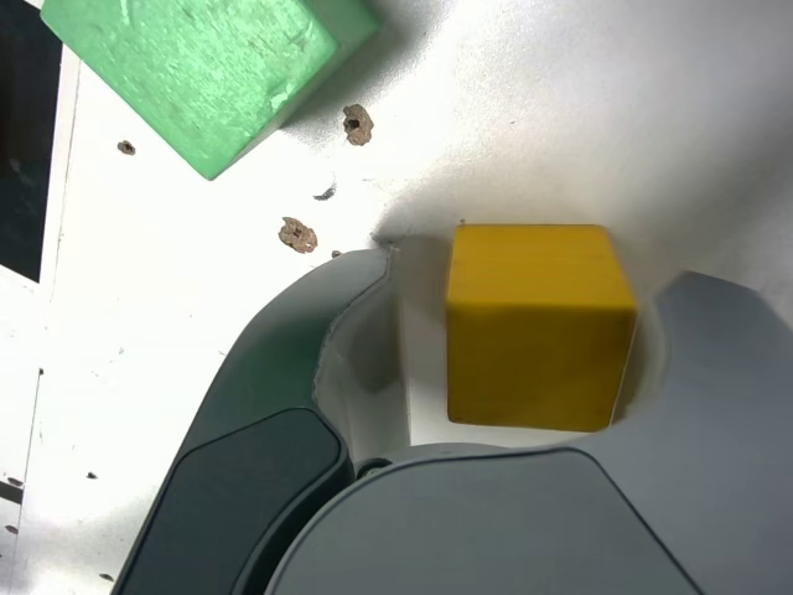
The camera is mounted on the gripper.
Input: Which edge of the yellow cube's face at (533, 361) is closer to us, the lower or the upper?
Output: Upper.
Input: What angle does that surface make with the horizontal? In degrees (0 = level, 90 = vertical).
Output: 4°.
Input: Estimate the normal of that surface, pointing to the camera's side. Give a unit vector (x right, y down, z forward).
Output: (-0.19, 0.51, -0.84)
